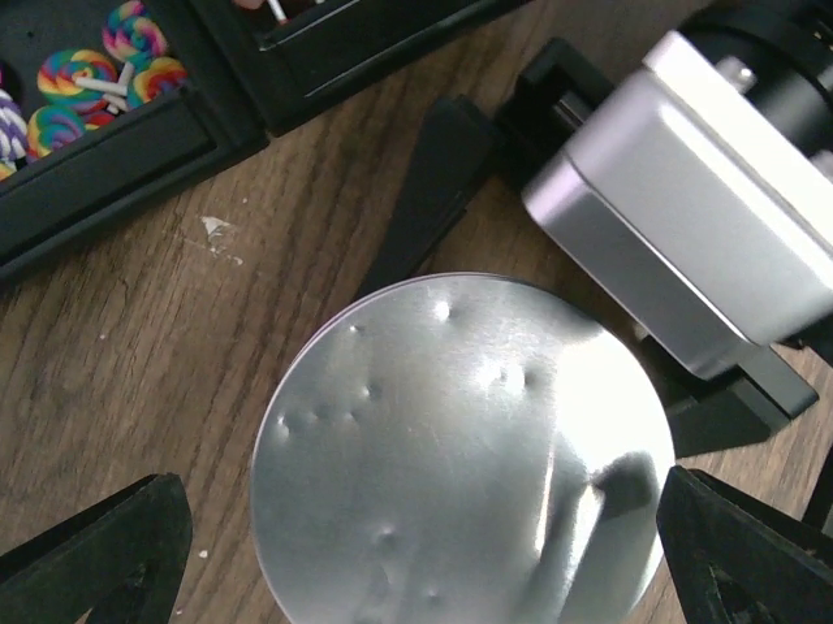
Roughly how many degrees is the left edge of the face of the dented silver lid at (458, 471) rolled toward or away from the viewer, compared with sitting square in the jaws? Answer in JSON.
{"direction": "toward", "degrees": 2}
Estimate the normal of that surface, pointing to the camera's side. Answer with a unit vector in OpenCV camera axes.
[0.01, -0.02, -1.00]
